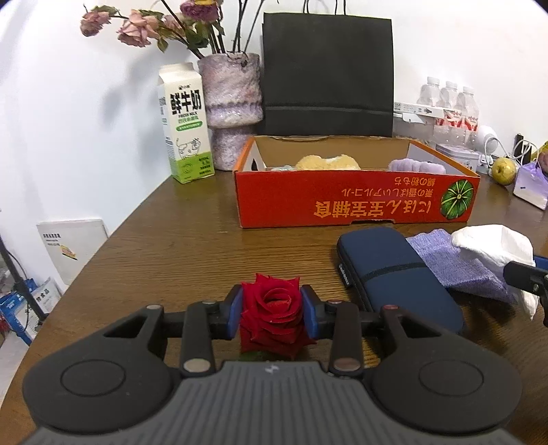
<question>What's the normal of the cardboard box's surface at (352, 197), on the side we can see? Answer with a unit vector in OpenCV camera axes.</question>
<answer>x=-0.01, y=0.53, z=-0.85</answer>
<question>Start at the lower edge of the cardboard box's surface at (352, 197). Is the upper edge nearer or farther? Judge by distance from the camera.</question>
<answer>nearer</answer>
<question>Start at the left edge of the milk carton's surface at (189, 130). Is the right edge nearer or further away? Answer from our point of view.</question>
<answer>further away</answer>
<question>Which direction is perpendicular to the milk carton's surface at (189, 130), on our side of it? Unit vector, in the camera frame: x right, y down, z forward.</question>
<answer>x=0.58, y=0.36, z=-0.73</answer>
